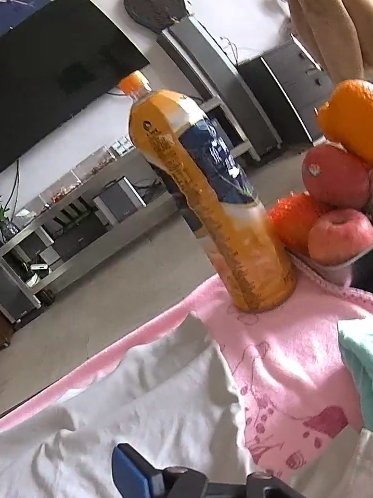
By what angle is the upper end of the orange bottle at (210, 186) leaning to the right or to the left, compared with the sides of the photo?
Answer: Left by 30 degrees
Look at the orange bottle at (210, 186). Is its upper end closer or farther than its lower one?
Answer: Closer
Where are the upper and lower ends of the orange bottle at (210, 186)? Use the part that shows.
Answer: (132, 73) and (271, 309)
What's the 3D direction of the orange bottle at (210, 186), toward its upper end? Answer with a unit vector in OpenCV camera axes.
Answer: (-0.48, -0.82, -0.31)
